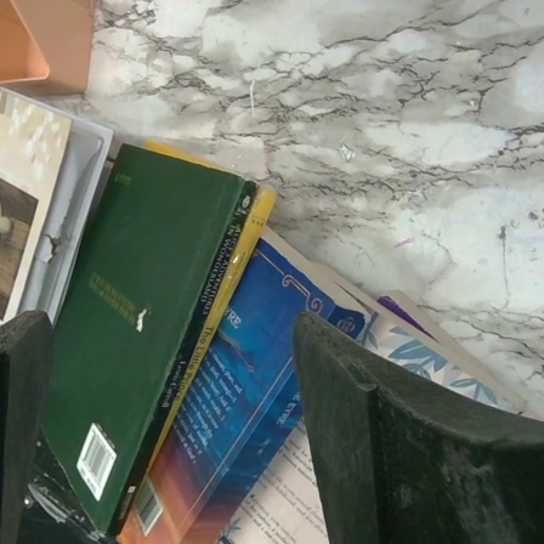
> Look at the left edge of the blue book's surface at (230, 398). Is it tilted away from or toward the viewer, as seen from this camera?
Away.
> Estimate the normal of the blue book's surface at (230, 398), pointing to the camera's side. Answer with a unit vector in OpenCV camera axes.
[-0.66, -0.21, -0.72]
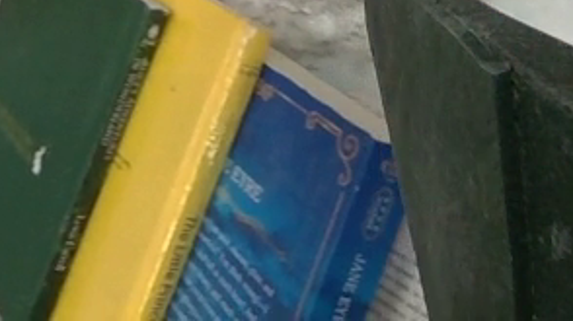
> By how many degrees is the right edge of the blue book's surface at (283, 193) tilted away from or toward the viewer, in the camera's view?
Toward by 51°.
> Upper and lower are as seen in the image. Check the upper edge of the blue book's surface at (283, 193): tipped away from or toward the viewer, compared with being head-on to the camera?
Away.
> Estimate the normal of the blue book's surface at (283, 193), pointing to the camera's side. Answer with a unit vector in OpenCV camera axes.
[-0.77, -0.16, -0.62]
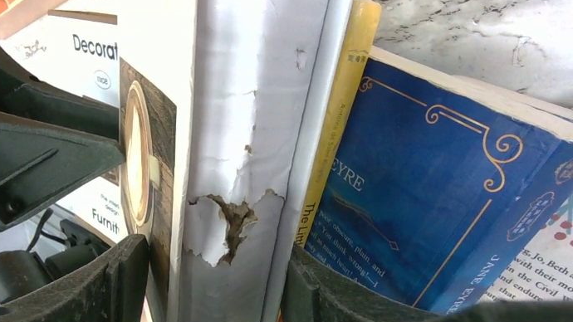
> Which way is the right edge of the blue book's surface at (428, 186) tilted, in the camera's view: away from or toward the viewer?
Toward.
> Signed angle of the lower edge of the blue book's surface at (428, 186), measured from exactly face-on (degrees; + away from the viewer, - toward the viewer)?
6
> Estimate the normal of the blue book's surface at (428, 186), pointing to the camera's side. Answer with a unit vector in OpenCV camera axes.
[-0.77, 0.05, -0.63]
